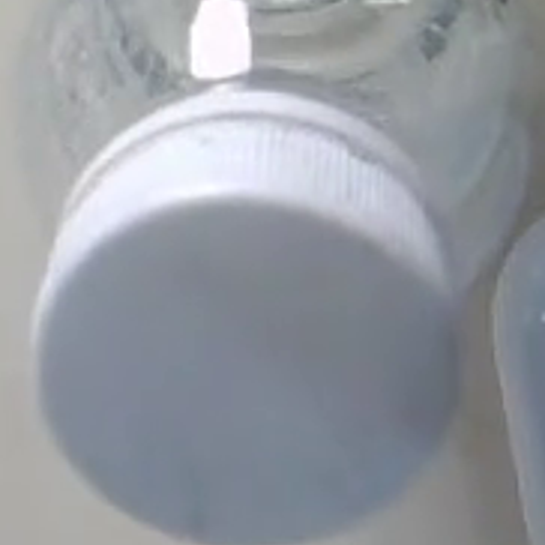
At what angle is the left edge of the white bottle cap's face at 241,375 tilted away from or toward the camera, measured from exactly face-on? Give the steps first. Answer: Normal (right, down, forward): [-0.03, 0.48, -0.88]
Result: away by 4°
